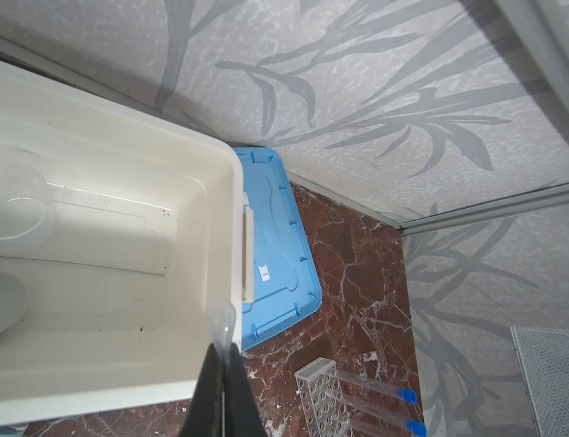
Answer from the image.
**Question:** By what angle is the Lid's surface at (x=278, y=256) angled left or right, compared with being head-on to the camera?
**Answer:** 40° right

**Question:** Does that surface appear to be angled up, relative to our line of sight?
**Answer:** Yep

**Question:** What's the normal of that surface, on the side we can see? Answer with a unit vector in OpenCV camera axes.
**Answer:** x=0.65, y=-0.25, z=-0.71

